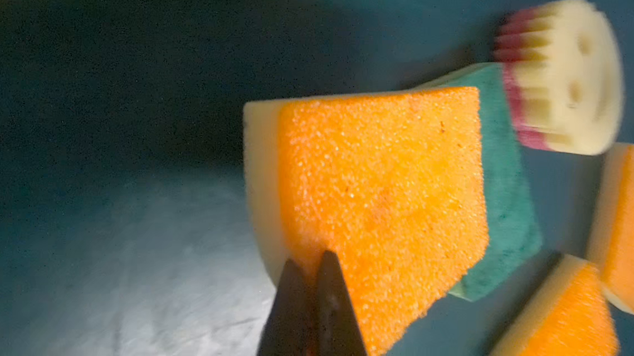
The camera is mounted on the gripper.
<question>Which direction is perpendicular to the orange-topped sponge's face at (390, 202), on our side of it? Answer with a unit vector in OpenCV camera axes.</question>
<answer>[0.62, 0.12, -0.77]</answer>
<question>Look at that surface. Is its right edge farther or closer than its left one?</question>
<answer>Farther</answer>
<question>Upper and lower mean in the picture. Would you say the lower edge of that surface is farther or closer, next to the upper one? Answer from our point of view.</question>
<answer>Farther</answer>
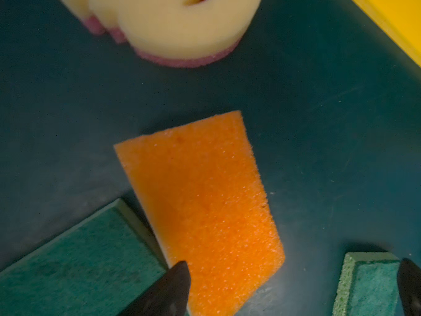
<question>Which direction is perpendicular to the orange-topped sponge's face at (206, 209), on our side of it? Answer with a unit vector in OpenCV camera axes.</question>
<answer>[0.10, 0.08, -0.99]</answer>
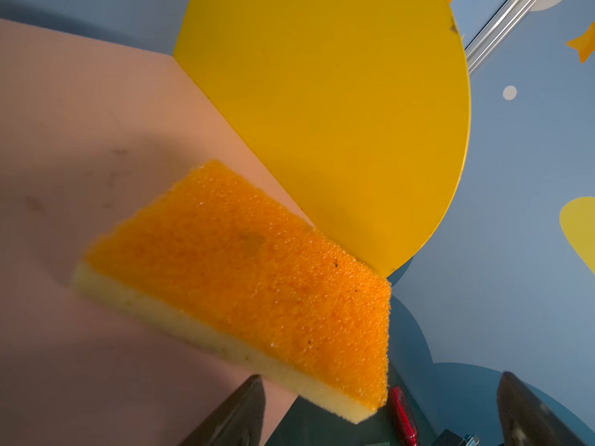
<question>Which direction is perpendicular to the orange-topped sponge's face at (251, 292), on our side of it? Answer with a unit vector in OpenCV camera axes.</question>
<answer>[0.47, -0.59, -0.66]</answer>
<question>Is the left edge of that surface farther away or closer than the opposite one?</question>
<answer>Closer</answer>
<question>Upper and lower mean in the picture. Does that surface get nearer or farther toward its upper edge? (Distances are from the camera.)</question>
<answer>Farther</answer>
